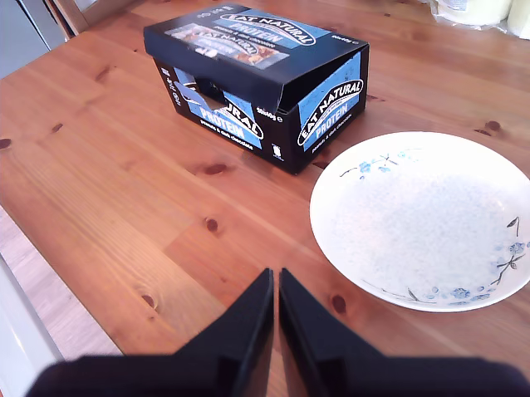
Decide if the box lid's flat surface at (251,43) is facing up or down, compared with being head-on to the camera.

up

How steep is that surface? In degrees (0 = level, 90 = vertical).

11°

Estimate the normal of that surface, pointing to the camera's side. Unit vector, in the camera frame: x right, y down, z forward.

(-0.03, -0.72, -0.70)

